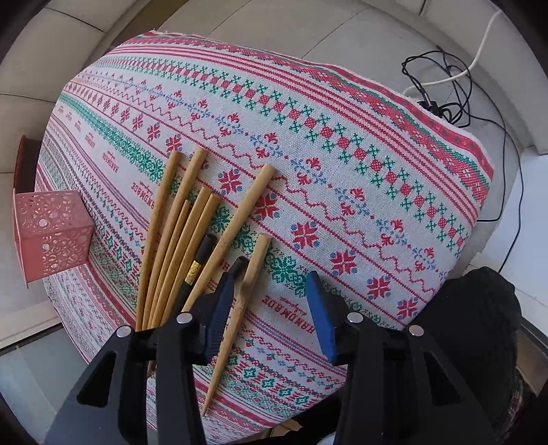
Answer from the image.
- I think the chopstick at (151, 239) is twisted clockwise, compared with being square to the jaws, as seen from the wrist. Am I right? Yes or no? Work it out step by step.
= Ends: upper (176, 151); lower (139, 330)
Axis, lower to upper (right, down, forward): [0.37, -0.91, -0.15]
Fingers: [-0.02, -0.24, 0.97]
Result: Yes.
